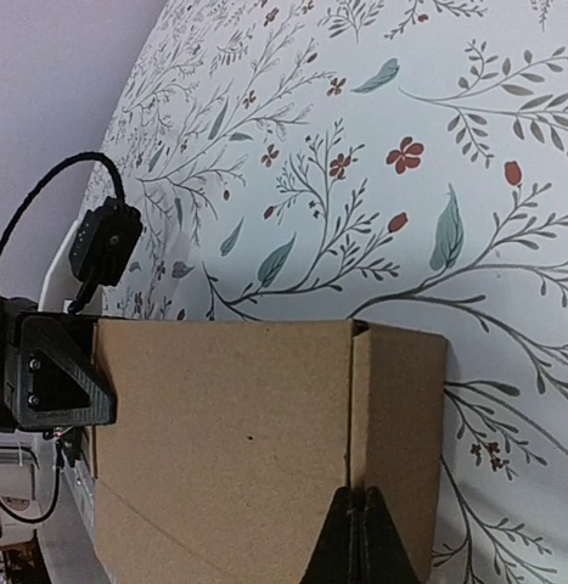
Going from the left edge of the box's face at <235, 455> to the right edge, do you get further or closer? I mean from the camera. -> Closer.
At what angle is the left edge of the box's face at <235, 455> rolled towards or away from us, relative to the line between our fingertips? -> Away from us by 33°.
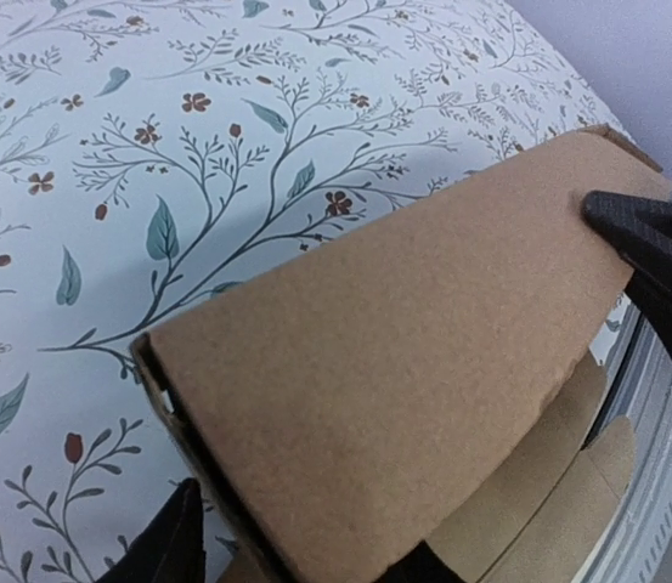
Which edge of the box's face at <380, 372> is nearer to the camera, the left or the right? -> The left edge.
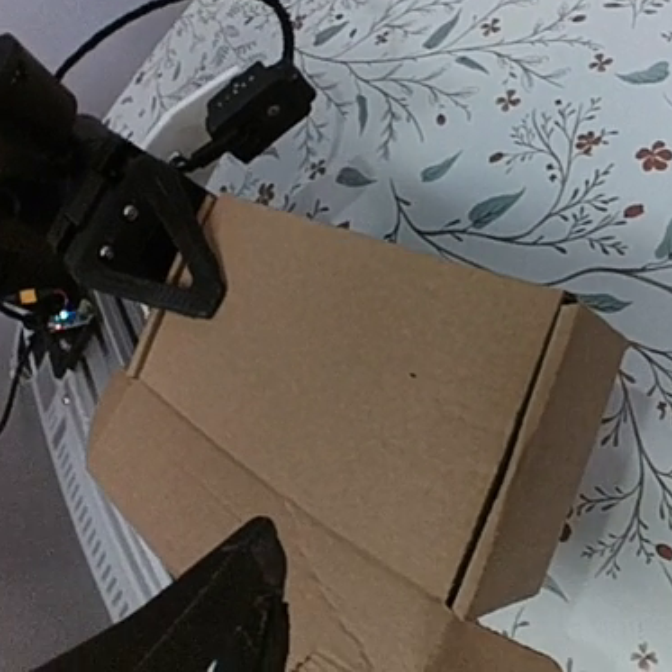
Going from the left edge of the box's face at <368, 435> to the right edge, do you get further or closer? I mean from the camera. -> Closer.
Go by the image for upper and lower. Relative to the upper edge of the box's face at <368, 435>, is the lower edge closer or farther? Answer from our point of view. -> Closer.
